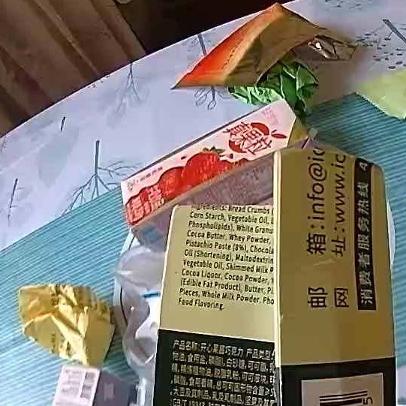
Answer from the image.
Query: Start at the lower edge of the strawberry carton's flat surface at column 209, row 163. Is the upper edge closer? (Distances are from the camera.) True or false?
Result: False.
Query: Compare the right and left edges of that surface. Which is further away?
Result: The left edge.
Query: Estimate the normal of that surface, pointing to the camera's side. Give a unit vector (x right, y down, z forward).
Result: (-0.39, -0.56, -0.73)
